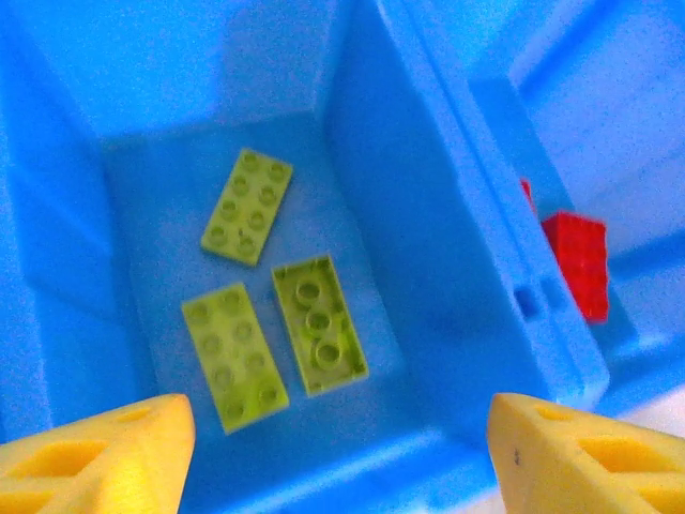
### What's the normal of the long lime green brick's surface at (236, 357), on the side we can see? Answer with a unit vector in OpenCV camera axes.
[0.18, -0.29, -0.94]

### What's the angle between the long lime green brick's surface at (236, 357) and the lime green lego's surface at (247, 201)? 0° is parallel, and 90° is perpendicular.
4 degrees

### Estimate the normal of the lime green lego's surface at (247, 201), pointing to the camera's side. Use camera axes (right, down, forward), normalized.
[0.24, -0.27, -0.93]

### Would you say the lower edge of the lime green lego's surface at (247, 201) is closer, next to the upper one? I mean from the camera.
Yes

